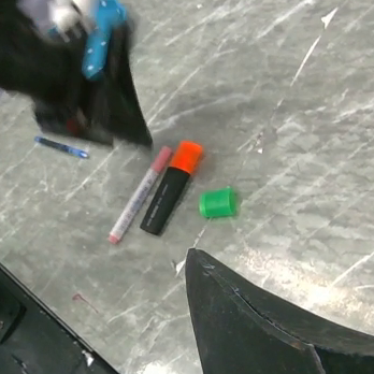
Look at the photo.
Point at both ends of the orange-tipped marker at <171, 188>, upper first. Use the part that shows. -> <194, 142> and <149, 232>
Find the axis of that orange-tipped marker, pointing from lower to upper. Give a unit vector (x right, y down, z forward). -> (0.43, -0.88, 0.20)
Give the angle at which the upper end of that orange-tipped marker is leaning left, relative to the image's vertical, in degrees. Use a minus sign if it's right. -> -27
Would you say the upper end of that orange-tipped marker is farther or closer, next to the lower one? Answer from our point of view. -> farther
